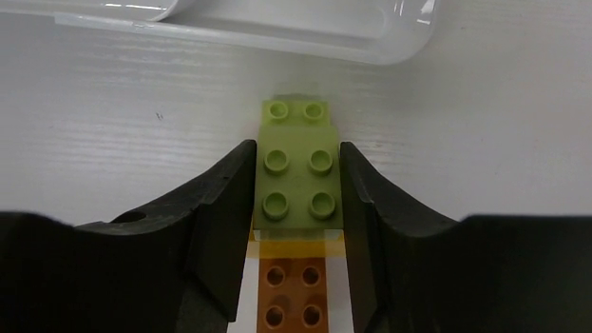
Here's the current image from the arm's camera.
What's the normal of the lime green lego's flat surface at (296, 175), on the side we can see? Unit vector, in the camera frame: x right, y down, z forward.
(0.01, -0.35, -0.94)
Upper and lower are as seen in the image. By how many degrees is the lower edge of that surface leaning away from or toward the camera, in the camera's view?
Toward the camera by 19 degrees.
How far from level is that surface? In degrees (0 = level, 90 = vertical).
49 degrees.
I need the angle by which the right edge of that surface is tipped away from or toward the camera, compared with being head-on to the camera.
Away from the camera by 1 degree.
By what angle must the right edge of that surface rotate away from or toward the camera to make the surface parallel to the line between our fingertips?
Turn it toward the camera by 3 degrees.
